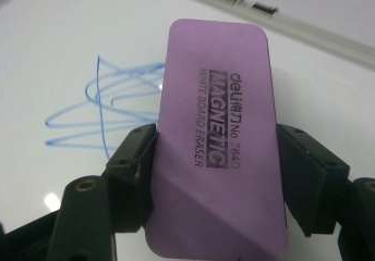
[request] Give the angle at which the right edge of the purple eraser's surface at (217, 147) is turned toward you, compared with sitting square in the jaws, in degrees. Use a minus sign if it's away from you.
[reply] 1
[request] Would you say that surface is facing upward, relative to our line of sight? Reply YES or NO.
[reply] YES
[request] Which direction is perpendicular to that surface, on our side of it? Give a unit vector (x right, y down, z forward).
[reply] x=-0.02, y=-0.34, z=-0.94
